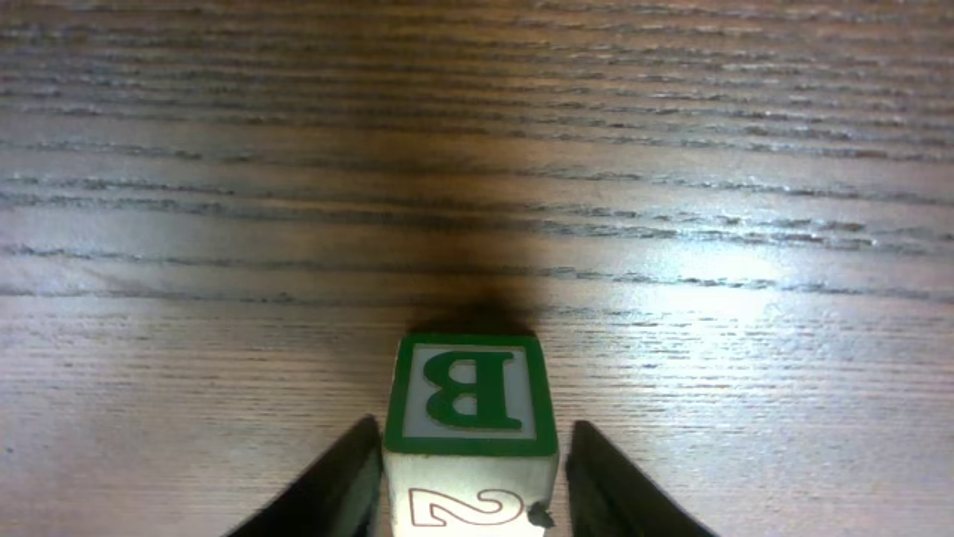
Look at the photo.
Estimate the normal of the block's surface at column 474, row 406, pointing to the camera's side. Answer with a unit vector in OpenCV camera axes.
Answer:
[0.03, -0.74, -0.67]
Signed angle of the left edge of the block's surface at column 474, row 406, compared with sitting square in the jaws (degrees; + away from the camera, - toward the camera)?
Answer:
-1
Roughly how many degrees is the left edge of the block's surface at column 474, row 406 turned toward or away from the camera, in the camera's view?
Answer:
toward by 2 degrees
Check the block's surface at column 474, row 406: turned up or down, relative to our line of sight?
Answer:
up
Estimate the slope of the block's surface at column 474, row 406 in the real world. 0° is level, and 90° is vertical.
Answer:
82 degrees
